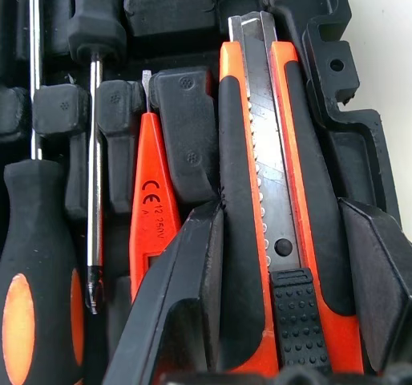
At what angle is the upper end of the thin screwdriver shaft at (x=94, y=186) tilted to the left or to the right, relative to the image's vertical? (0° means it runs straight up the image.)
0 degrees
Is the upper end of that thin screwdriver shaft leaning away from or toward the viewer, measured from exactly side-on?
away
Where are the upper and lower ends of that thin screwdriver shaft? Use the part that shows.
(x=94, y=57) and (x=95, y=314)
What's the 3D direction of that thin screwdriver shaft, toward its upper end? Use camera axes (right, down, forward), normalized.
(-0.08, -0.97, 0.22)
